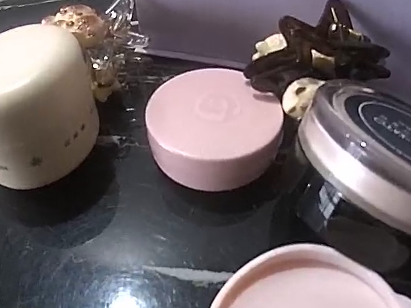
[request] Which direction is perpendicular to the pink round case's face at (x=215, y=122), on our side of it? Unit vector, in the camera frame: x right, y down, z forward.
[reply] x=-0.02, y=-0.63, z=-0.77
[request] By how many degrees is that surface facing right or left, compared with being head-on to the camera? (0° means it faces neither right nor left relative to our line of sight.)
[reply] 0°.
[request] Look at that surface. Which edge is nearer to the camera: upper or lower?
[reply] Lower.
